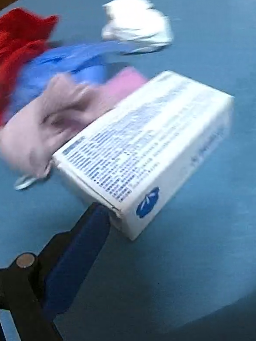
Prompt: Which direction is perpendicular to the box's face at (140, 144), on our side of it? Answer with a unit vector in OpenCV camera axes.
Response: [-0.14, -0.57, -0.81]

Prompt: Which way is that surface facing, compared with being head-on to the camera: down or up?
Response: up

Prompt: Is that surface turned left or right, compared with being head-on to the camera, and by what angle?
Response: 7° left

